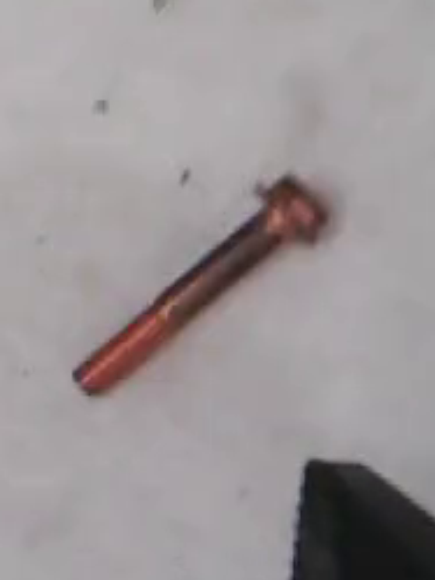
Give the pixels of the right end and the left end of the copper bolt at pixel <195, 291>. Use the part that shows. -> <313, 191> and <82, 388>
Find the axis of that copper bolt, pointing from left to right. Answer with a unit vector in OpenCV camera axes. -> (0.76, -0.65, 0.01)
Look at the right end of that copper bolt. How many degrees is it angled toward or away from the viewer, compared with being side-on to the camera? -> 0 deg
